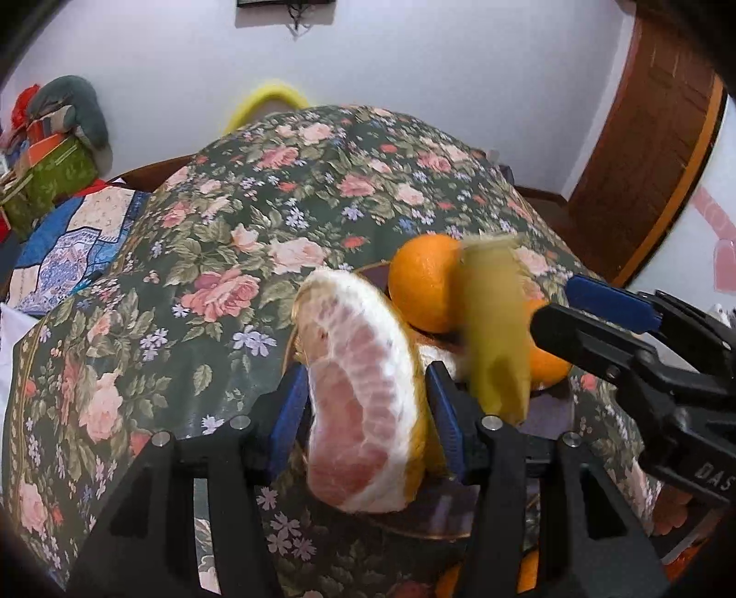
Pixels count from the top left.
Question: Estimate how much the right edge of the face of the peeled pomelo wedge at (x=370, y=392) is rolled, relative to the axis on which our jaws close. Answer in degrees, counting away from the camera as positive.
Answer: -23

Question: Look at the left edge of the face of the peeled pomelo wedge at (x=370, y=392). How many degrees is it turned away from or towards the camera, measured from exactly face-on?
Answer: Away from the camera by 22°

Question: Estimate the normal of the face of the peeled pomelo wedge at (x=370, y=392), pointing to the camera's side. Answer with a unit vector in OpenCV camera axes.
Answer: [-0.39, -0.31, -0.87]

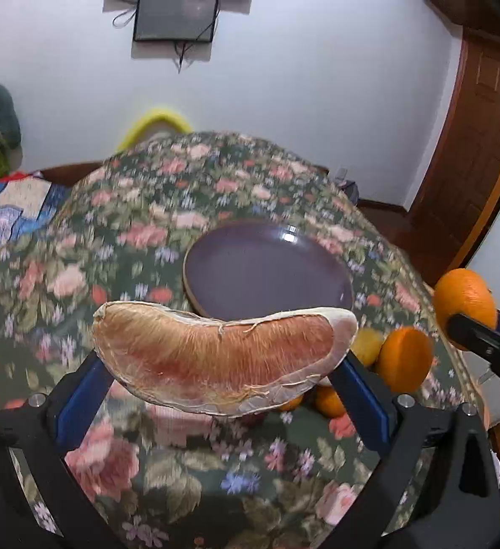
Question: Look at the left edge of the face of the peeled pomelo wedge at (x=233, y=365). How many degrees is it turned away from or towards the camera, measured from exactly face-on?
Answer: Towards the camera by 3°

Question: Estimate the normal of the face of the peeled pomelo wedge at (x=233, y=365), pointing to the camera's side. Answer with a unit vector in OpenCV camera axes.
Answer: [0.11, 0.04, -0.99]

